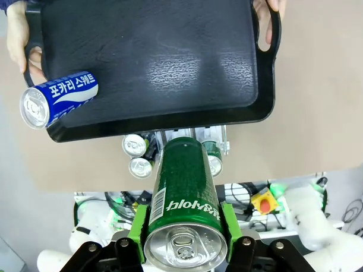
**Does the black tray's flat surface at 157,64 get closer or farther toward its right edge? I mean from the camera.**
Closer

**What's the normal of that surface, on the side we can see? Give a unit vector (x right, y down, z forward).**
x=-0.10, y=0.40, z=-0.91

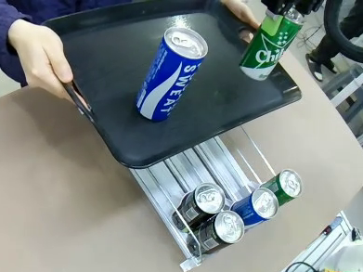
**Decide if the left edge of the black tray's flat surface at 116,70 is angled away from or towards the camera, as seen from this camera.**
Towards

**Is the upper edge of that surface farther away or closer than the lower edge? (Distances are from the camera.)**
Farther away

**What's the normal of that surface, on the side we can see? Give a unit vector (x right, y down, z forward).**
x=0.36, y=-0.49, z=-0.79

